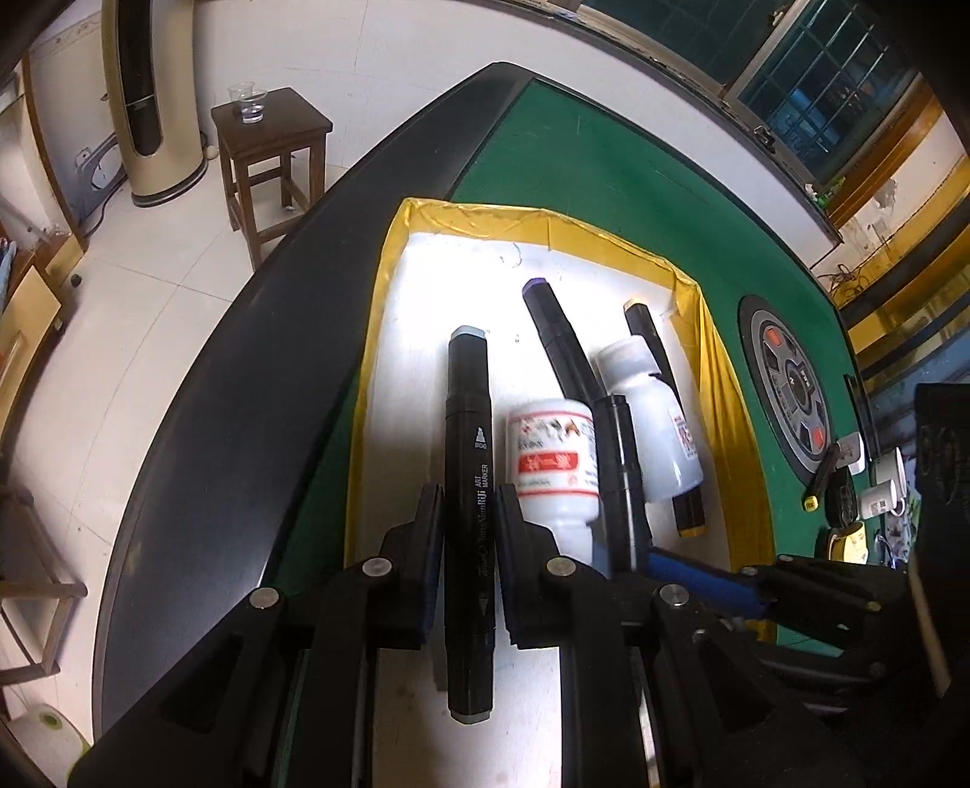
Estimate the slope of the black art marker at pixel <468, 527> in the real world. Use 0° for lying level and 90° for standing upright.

2 degrees

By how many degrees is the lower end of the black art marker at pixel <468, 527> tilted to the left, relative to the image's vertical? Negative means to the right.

0

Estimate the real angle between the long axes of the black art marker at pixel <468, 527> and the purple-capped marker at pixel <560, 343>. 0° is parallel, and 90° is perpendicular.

17 degrees

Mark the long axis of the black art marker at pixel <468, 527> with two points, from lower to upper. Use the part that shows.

<469, 724> and <467, 326>

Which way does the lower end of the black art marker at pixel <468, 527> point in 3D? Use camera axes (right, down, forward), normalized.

[0.02, 0.90, -0.44]

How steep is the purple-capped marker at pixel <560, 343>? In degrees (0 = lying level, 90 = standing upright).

3 degrees

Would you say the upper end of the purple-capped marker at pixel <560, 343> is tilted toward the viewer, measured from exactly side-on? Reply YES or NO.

NO

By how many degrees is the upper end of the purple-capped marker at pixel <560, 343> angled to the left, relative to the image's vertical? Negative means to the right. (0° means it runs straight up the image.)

25

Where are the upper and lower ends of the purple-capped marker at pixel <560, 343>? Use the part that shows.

<529, 280> and <589, 407>

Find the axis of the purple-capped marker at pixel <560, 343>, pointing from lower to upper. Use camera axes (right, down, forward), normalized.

[-0.31, -0.88, 0.35]

